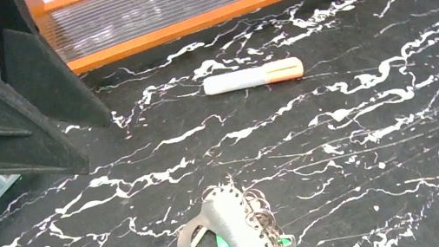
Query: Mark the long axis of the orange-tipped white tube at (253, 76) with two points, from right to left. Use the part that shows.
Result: (302, 66) and (203, 87)
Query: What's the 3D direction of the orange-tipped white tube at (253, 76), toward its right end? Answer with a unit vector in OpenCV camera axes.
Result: x=0.95, y=-0.21, z=-0.24
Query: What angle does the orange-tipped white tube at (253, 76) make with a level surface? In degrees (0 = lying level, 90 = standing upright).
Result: 3 degrees
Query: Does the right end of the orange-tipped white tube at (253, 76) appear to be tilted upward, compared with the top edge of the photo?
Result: yep
